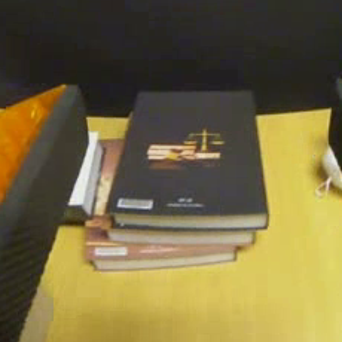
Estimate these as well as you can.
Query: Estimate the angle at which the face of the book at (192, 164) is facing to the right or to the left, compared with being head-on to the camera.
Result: 4 degrees to the left.
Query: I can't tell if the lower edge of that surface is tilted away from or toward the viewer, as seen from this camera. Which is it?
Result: Toward the viewer.
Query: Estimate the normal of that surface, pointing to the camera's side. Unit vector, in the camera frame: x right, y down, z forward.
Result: (-0.07, -0.69, -0.72)
